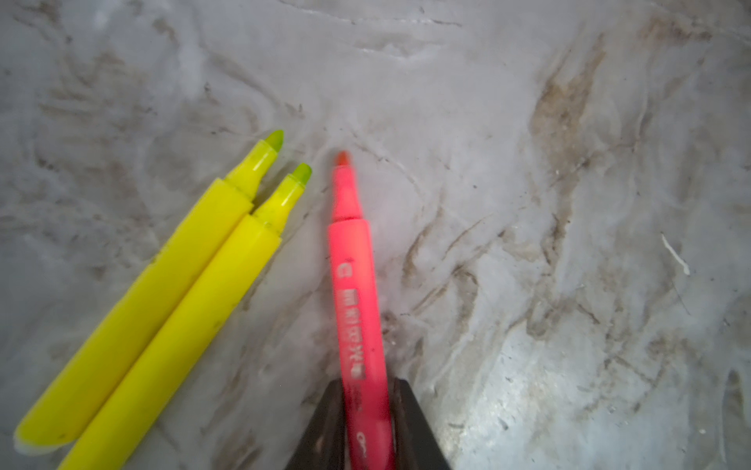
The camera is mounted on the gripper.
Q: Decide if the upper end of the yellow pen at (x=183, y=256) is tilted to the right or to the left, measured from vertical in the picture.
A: to the right
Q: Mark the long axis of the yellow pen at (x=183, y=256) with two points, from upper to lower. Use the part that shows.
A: (x=283, y=131) and (x=26, y=454)
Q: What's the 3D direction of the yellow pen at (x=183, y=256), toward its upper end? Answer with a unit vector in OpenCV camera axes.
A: (0.58, -0.79, 0.19)
